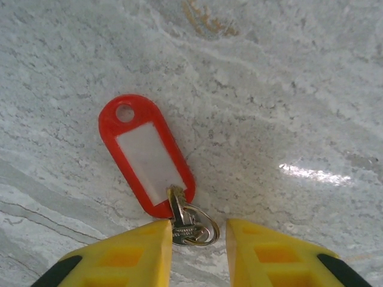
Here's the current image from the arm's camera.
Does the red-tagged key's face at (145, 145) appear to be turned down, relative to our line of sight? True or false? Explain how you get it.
Normal (right, down, forward): x=-0.08, y=0.44, z=-0.89
Result: true
